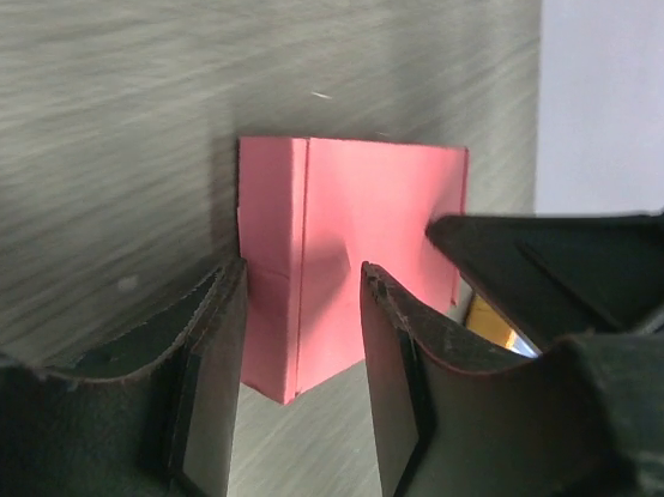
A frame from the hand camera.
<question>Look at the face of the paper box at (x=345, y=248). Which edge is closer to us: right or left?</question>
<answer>Left.</answer>
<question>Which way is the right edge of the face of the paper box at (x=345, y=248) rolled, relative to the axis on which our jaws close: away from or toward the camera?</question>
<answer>Away.</answer>
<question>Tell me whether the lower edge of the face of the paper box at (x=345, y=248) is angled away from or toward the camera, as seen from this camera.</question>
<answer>Away.</answer>
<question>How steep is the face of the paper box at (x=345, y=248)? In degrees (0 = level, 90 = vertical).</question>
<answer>2°.</answer>
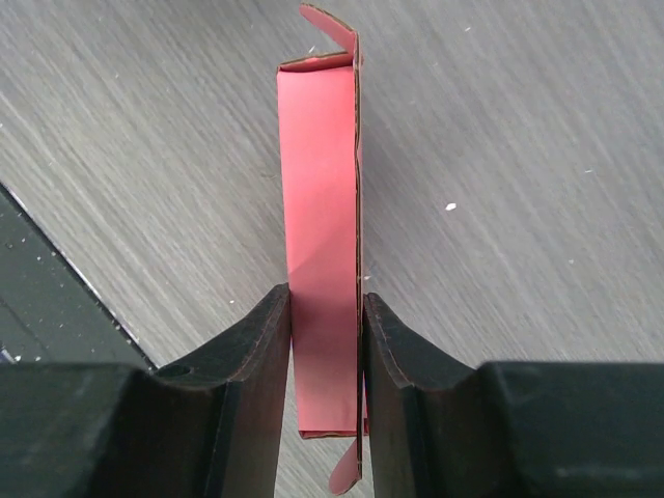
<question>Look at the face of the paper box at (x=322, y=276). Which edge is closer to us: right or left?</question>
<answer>Right.</answer>
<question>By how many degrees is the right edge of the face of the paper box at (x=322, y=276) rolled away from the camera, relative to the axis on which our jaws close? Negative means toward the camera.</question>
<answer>-7</answer>
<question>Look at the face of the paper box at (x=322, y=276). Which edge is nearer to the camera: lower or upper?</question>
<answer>Upper.</answer>
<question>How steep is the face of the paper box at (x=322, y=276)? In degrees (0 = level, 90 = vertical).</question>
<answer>12°.</answer>
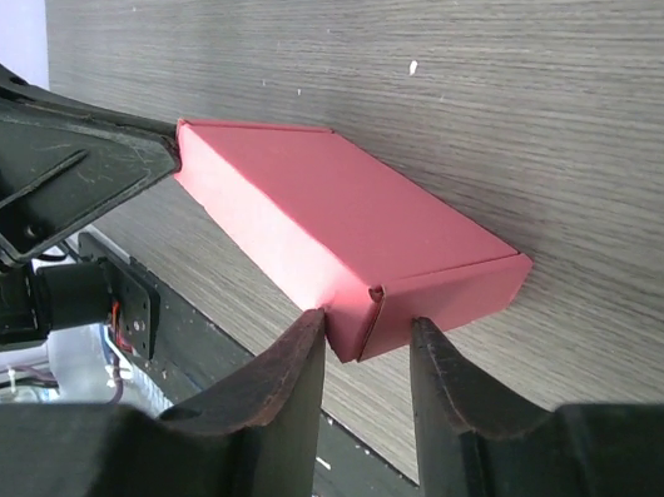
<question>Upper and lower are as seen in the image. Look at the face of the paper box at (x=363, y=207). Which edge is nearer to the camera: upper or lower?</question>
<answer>Lower.</answer>
